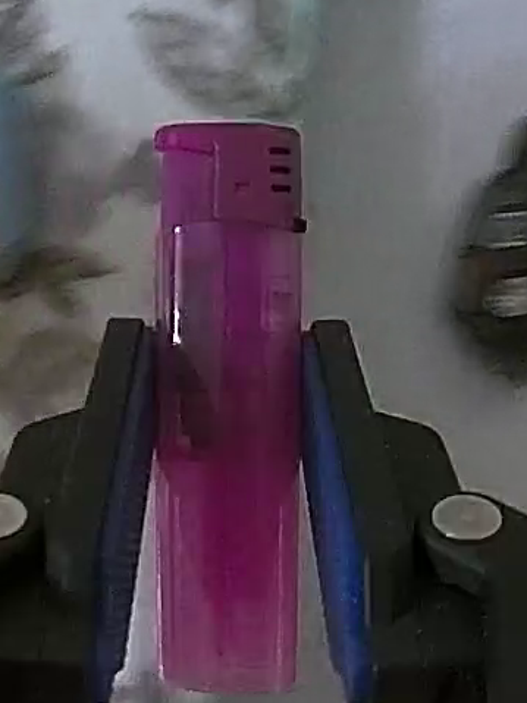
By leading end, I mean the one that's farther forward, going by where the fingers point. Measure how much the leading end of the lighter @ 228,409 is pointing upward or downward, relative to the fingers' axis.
63 degrees upward
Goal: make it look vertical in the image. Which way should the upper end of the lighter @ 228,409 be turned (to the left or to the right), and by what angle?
Turn it 1 degree to the left
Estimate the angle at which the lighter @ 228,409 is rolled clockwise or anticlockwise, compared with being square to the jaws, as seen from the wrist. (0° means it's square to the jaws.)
1 degree clockwise
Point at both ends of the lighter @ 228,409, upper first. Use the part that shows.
231,122 and 224,693
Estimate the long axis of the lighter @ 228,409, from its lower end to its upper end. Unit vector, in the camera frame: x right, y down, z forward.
(0.01, -1.00, -0.06)
